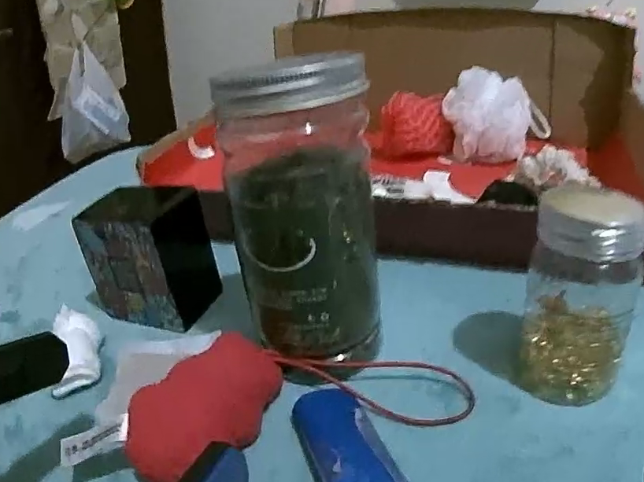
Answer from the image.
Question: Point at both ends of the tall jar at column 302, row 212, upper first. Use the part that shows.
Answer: column 291, row 57 and column 324, row 367

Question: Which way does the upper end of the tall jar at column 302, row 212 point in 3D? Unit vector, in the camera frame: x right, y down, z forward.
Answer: (-0.10, -0.90, -0.42)

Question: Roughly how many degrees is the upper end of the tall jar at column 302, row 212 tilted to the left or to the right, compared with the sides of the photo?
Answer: 6° to the left.

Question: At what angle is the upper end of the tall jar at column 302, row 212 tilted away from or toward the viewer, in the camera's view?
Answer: 24° toward the viewer.

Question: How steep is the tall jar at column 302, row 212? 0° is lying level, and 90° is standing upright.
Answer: 88°.

